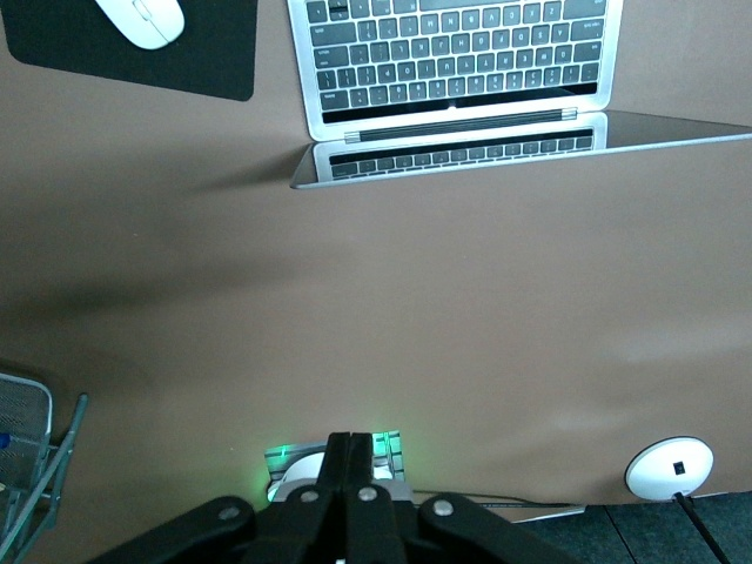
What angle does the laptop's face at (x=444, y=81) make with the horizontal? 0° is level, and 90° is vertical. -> 0 degrees
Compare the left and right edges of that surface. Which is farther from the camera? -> right
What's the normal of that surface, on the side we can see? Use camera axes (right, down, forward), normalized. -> (0.09, 0.47, -0.88)
